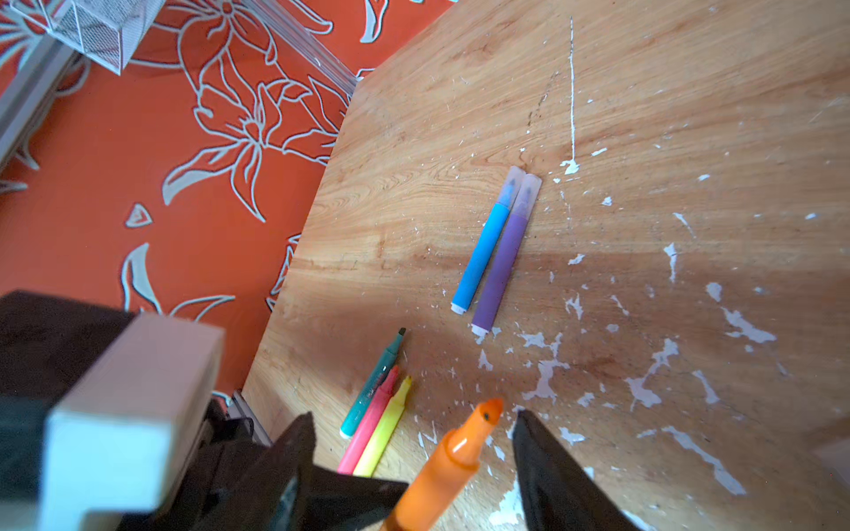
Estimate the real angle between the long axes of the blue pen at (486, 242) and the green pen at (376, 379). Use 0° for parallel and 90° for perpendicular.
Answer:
7 degrees
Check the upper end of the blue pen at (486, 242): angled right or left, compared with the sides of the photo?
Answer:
right
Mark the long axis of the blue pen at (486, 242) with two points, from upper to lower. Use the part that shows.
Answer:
(519, 168) and (456, 313)
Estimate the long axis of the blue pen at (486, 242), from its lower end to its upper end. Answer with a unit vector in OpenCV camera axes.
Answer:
[0.43, -0.90, 0.06]
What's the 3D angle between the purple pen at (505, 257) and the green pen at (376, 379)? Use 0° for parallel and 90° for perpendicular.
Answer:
11 degrees
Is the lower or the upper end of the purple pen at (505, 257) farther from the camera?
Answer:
the upper end
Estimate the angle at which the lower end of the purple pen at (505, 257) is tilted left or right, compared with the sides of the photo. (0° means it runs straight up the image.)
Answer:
left by 19 degrees
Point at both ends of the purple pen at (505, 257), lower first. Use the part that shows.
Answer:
(477, 335) and (533, 175)
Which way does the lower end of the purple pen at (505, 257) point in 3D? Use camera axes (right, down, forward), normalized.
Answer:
[-0.38, 0.92, -0.13]
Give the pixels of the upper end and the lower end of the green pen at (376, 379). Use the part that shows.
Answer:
(405, 328) and (342, 436)
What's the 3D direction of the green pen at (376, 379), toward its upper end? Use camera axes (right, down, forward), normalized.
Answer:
[0.52, -0.85, 0.02]
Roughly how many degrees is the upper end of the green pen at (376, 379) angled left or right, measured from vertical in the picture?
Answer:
right by 30 degrees
